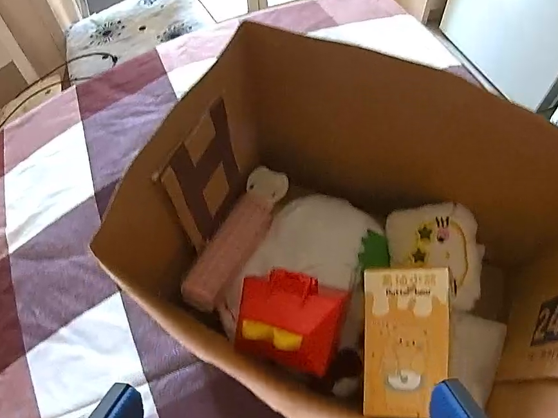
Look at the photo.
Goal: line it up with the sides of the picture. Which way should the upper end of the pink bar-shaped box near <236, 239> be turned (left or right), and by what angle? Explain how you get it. Ends: upper <279, 170>; lower <195, 308>
Result: turn it left by 32 degrees
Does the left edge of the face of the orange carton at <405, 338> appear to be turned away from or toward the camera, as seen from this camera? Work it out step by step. Normal (right, down, forward): x=-0.46, y=-0.19, z=-0.87
Result: away from the camera
